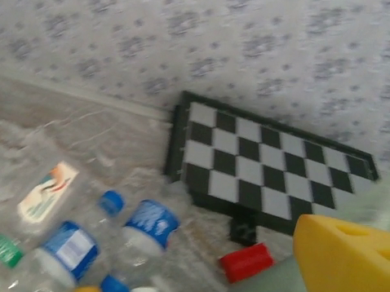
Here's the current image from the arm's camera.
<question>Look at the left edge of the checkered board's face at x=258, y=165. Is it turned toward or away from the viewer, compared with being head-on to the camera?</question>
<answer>toward the viewer</answer>
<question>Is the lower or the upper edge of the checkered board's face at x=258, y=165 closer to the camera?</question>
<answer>the lower edge</answer>
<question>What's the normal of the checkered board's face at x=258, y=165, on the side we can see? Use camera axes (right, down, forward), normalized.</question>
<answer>x=0.38, y=-0.53, z=-0.76</answer>
